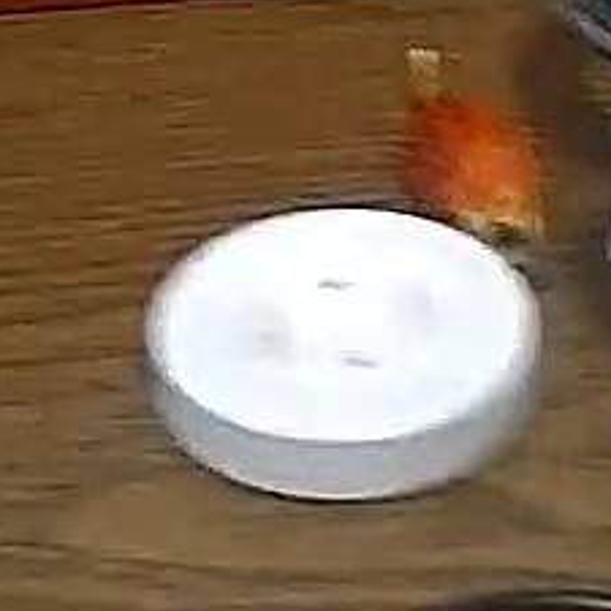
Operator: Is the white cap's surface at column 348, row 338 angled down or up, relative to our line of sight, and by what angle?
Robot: Up by 50°.
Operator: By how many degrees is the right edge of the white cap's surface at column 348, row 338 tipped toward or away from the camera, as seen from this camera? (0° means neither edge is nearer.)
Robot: Toward the camera by 1°.
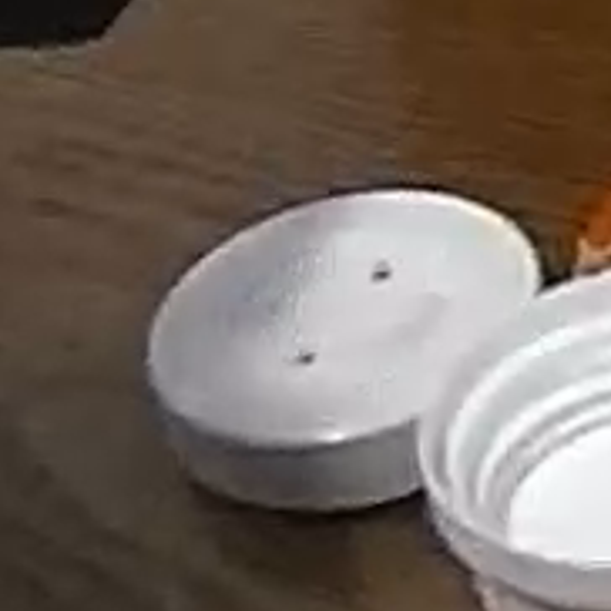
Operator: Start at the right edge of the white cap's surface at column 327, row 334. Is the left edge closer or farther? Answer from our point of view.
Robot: Farther.
